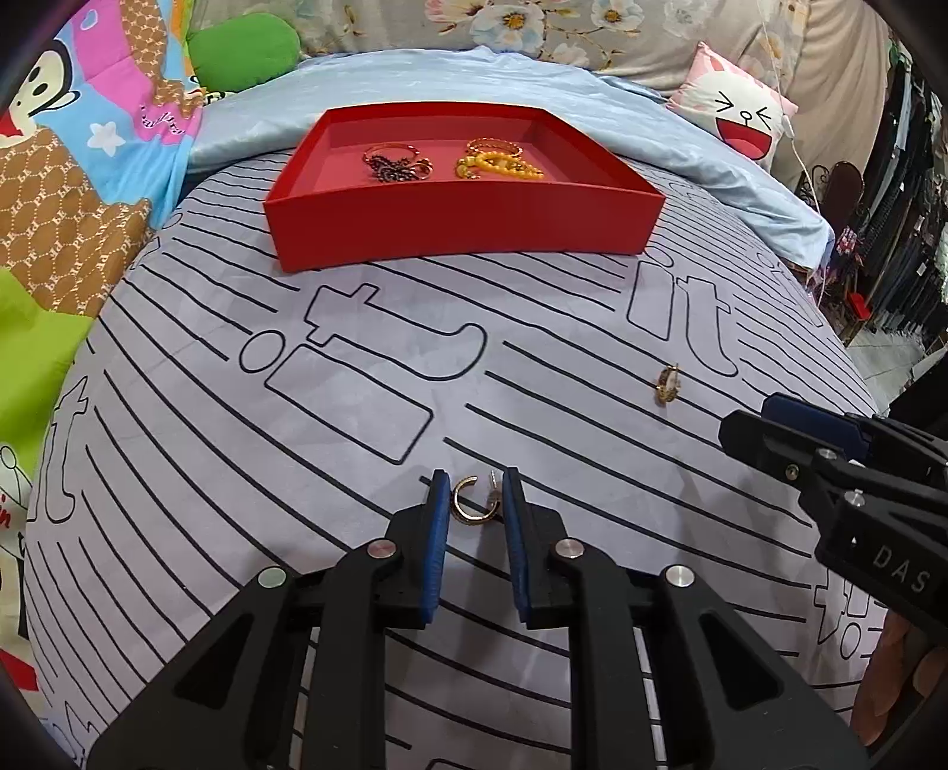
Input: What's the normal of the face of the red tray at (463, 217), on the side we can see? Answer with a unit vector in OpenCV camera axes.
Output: [0.20, 0.83, -0.51]
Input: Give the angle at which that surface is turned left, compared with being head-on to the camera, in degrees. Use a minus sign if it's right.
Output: -12
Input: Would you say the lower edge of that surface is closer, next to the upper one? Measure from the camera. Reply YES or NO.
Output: NO
